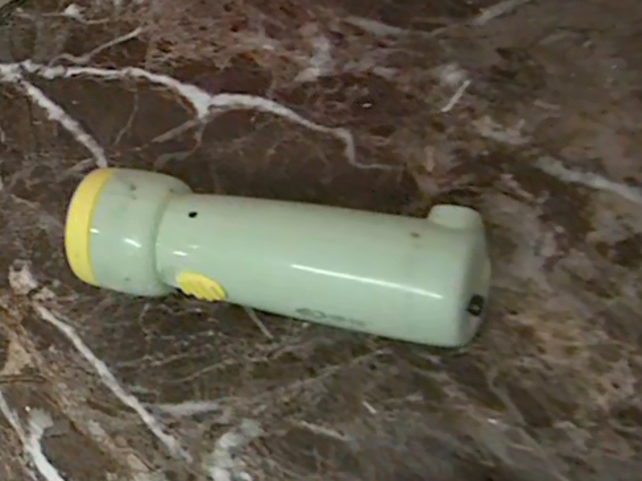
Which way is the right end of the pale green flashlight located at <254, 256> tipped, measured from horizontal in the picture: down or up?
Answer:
Down.
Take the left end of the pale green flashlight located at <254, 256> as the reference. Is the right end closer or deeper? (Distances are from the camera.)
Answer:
Closer.
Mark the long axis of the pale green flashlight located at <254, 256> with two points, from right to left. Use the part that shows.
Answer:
<487, 298> and <66, 223>
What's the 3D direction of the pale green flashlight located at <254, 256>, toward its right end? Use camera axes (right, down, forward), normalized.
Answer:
x=0.96, y=0.15, z=-0.25
